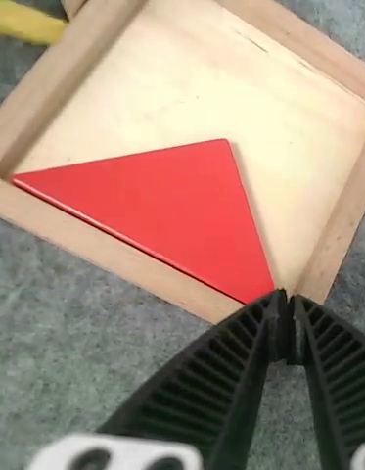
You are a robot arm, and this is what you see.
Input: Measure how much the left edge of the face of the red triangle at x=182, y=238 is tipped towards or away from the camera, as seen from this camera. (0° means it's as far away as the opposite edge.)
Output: towards by 5°
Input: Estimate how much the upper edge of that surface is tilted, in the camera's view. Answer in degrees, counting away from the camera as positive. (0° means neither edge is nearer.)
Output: 6
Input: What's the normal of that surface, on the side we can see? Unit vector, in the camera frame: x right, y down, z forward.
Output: [0.08, -0.12, -0.99]
